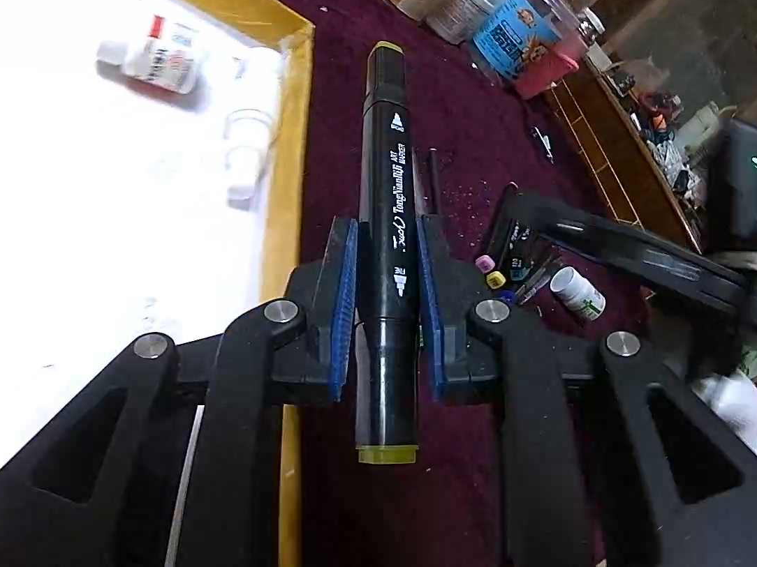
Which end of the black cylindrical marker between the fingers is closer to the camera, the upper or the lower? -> The lower end.
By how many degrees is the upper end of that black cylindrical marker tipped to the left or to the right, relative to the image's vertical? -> 0 degrees.
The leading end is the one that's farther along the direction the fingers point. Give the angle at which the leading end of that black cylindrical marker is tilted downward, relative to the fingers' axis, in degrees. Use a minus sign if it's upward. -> -31
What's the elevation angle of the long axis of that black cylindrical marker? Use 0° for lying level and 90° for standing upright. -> 5 degrees.
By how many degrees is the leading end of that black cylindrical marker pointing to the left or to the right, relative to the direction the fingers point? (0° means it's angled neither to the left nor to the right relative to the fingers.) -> 0 degrees.
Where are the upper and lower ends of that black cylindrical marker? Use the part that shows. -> <384, 41> and <386, 465>
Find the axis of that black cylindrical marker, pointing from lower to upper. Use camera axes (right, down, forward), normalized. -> (0.00, -0.93, 0.38)
